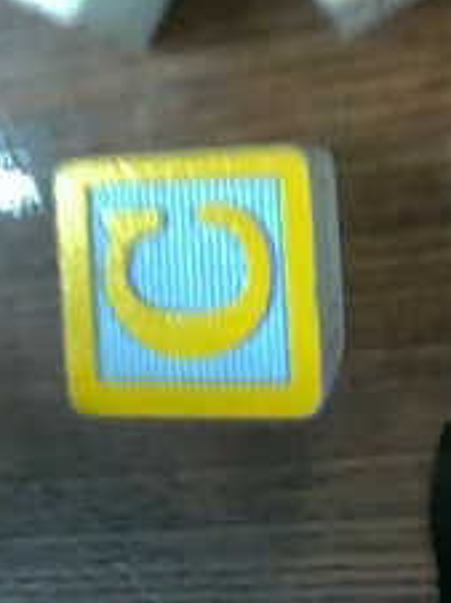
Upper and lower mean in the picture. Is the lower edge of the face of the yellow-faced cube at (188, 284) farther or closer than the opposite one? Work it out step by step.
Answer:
Normal (right, down, forward): x=-0.22, y=0.19, z=-0.96
Result: farther
